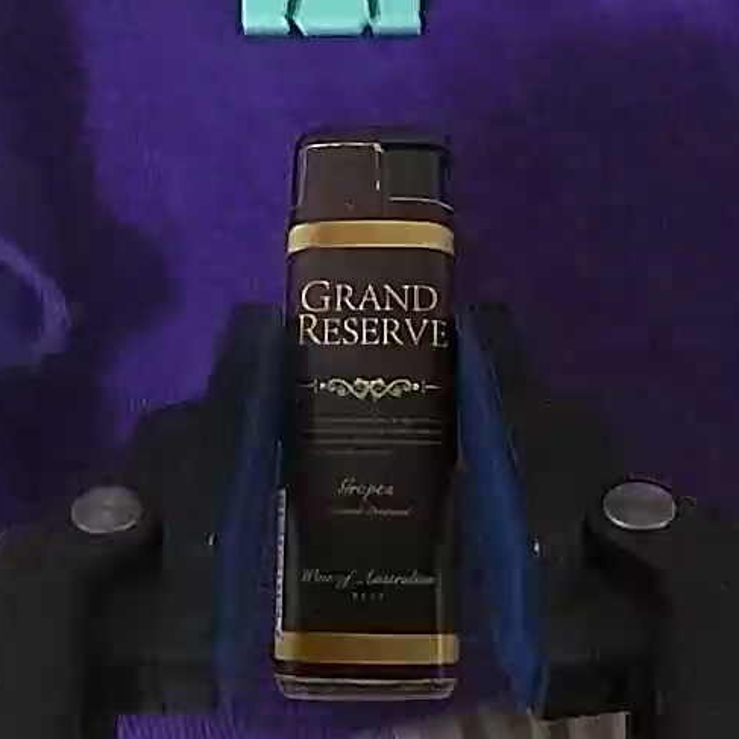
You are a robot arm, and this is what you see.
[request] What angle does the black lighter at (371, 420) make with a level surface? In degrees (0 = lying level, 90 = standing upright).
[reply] 4°
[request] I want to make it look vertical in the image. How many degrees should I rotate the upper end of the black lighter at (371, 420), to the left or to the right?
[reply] 0°
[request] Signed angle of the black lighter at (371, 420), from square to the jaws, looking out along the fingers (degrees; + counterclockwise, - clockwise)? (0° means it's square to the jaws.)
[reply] 0
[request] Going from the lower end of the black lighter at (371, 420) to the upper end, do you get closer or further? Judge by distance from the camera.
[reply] further
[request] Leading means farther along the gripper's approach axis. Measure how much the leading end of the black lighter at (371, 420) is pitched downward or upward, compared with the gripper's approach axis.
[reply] 46° upward
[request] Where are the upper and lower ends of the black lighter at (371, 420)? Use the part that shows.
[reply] (372, 134) and (371, 702)
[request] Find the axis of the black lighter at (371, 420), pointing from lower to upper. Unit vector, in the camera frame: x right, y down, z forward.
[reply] x=0.00, y=-0.98, z=0.20
